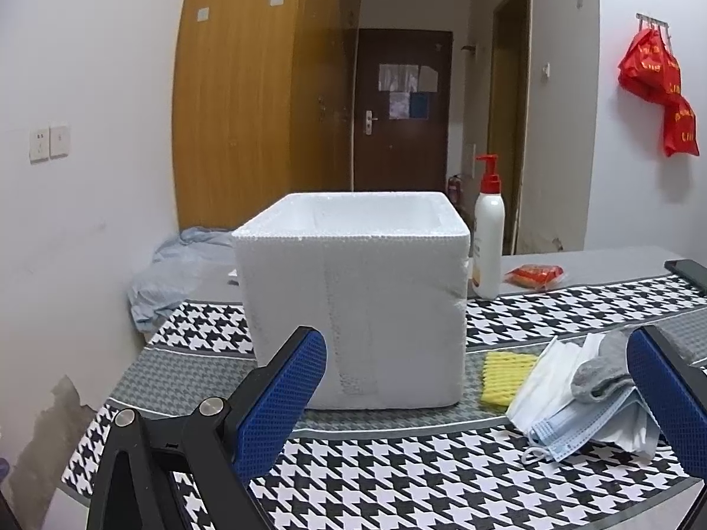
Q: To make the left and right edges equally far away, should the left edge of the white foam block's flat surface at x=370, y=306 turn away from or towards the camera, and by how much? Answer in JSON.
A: {"turn": "towards", "degrees": 3}
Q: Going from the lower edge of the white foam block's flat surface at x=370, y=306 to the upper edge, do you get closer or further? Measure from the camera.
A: Closer.
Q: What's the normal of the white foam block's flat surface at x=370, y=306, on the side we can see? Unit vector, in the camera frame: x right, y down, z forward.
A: (-0.09, 0.36, -0.93)
